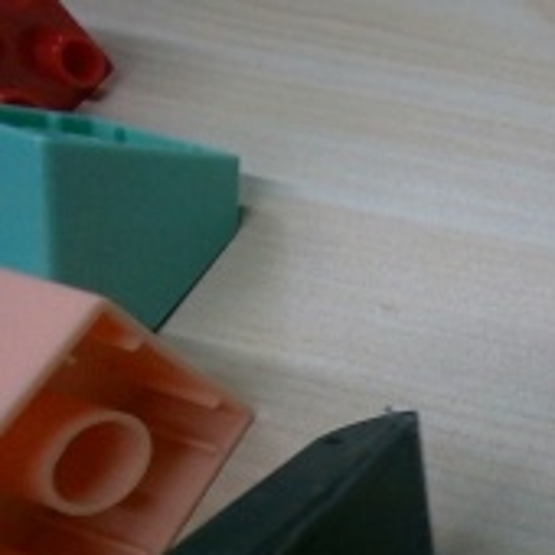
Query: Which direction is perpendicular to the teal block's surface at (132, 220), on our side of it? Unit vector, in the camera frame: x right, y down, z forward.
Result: [0.73, 0.21, -0.65]
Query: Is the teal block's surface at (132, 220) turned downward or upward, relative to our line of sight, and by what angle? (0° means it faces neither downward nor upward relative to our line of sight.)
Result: 13 deg downward
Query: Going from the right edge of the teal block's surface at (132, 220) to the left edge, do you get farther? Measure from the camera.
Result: no
